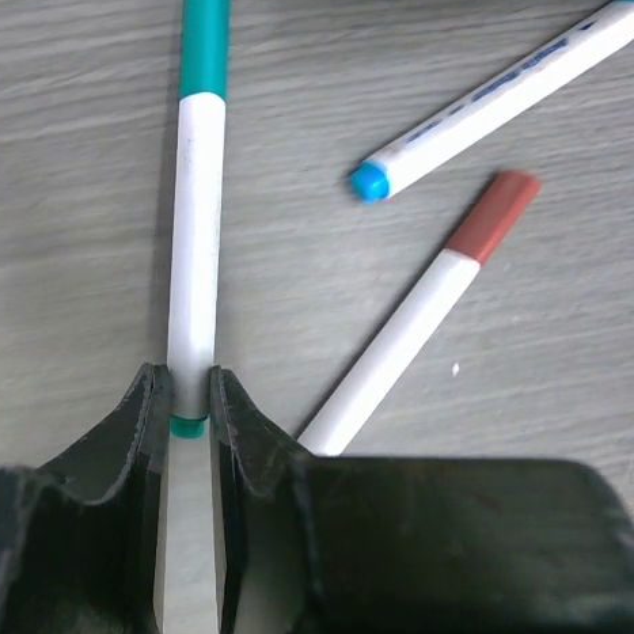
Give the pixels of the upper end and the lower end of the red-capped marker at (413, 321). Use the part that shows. (525, 172) and (313, 453)
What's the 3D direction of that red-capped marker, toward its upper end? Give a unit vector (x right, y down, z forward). [0.58, -0.81, 0.03]
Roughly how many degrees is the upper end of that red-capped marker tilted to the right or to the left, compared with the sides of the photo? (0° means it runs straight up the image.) 37° to the right.
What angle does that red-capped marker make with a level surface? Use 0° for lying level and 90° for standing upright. 0°.
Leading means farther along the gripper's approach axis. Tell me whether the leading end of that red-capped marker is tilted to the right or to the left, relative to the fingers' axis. To the right.
